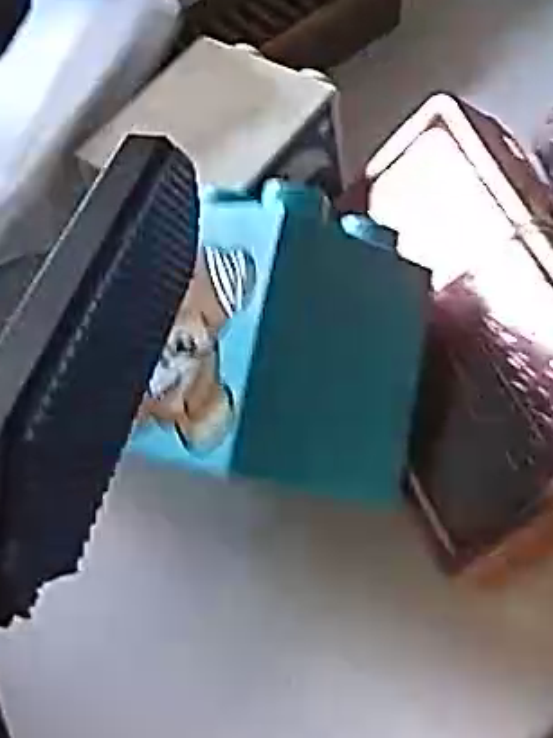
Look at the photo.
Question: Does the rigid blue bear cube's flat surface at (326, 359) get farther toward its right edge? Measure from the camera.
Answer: yes

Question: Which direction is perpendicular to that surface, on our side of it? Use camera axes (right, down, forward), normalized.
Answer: x=0.59, y=0.11, z=-0.80

